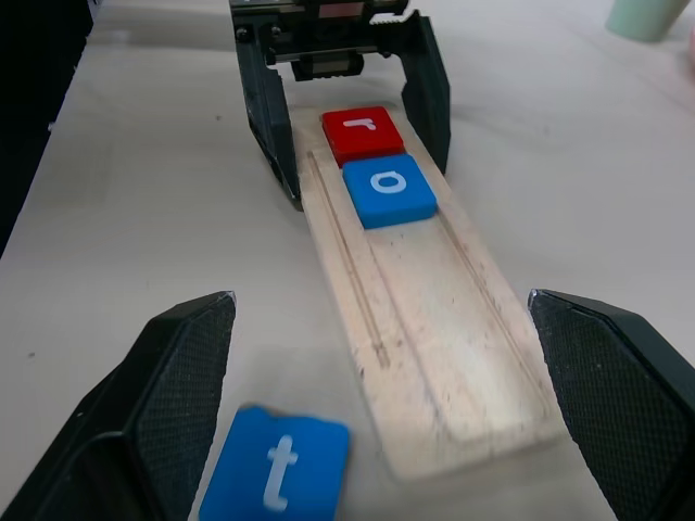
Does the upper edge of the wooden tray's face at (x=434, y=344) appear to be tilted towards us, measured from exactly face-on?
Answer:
No.
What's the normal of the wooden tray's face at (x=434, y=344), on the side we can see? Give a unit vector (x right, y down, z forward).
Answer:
(0.07, -0.65, -0.76)
